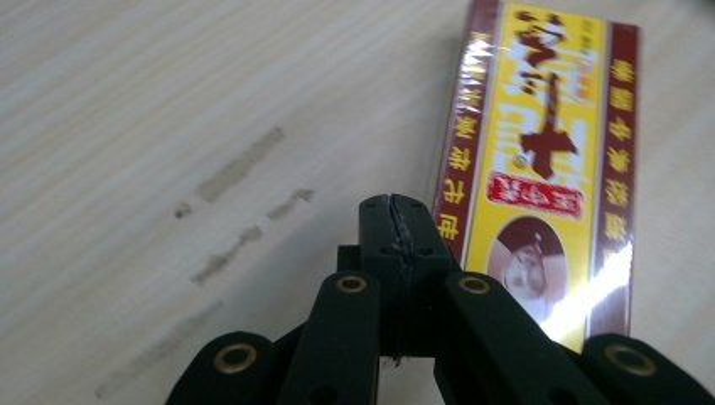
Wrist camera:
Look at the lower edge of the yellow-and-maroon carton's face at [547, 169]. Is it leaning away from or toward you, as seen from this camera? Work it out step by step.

Normal (right, down, forward): [-0.03, -0.22, -0.98]
Result: toward

